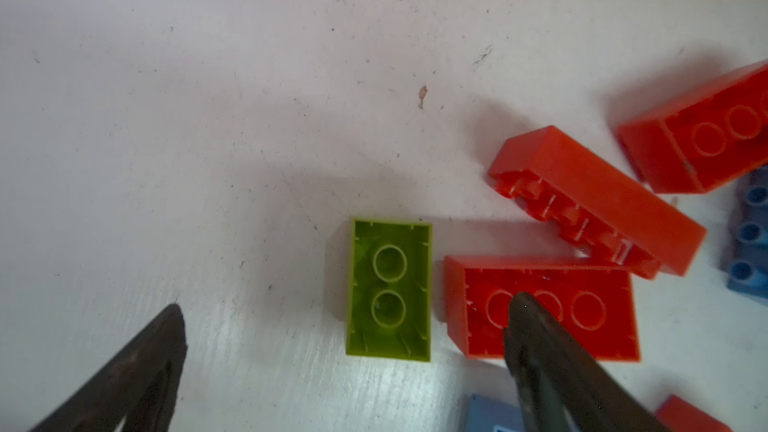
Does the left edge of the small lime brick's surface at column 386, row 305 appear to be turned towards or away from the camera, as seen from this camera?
Towards.
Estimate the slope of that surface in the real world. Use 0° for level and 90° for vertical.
6°.
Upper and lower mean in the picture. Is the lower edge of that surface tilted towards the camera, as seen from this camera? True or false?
False.
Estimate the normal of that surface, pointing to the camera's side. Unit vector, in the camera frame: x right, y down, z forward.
[0.17, 0.17, -0.97]
